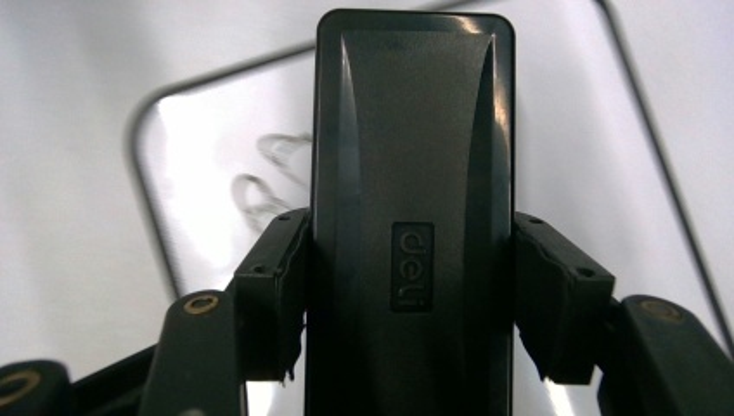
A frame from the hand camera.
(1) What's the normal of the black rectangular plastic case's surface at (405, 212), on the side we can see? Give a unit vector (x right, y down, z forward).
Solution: [-0.03, -0.05, -1.00]
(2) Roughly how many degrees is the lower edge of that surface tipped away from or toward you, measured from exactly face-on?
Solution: 2 degrees toward
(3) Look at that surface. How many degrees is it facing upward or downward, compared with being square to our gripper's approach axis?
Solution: 21 degrees up
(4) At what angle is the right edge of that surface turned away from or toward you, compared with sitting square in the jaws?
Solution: 2 degrees toward
